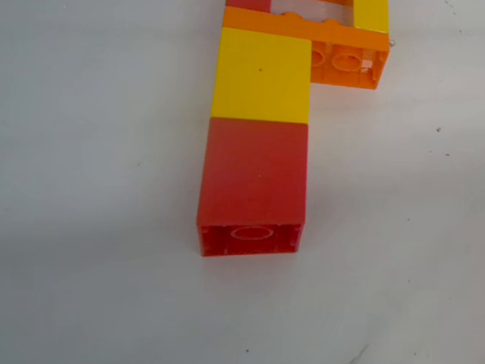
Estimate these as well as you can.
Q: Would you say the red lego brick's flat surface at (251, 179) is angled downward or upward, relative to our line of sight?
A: up
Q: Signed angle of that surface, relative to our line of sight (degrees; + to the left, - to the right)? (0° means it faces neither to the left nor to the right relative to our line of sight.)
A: 0
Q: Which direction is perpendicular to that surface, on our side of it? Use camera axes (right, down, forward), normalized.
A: (-0.01, -0.40, -0.92)
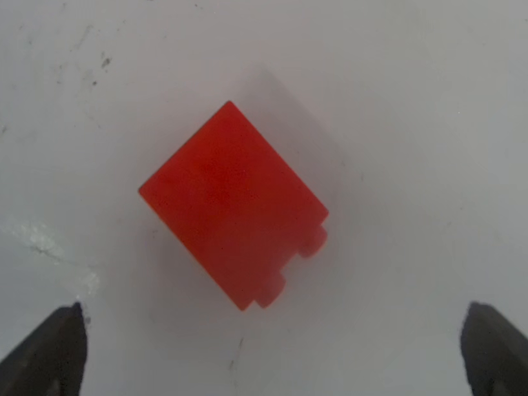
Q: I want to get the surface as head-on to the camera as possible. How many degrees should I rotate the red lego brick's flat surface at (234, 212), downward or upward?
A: turn it up by 4°
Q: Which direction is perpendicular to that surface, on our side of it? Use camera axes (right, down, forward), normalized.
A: (0.11, 0.04, -0.99)
